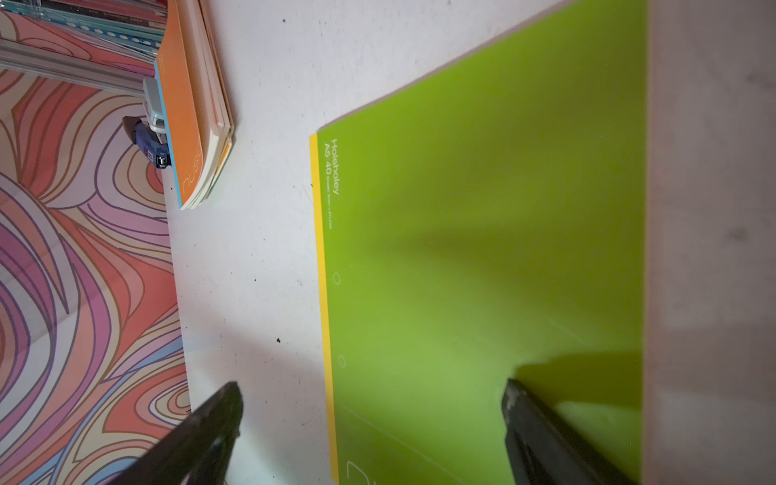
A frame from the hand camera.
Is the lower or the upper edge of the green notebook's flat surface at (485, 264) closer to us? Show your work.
Normal (right, down, forward): (-0.66, 0.10, -0.74)
Result: The upper edge
